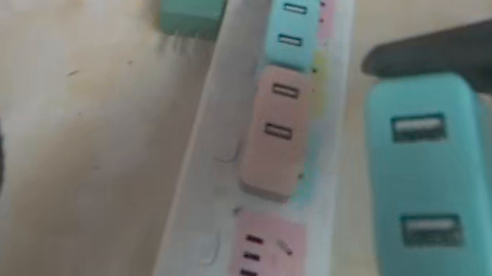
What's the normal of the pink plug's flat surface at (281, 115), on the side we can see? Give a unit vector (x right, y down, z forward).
(0.07, -0.38, -0.92)

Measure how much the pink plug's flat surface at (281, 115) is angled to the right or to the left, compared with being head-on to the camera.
7° right

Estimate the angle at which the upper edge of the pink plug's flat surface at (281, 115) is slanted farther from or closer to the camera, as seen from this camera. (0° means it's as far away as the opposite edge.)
24° farther

